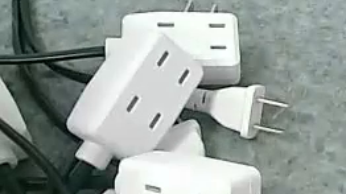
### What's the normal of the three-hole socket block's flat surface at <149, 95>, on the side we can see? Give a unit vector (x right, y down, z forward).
(0.59, 0.07, -0.80)

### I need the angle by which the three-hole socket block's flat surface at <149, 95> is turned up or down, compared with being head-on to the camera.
5 degrees down

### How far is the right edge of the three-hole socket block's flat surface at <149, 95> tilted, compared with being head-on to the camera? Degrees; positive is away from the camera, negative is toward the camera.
35

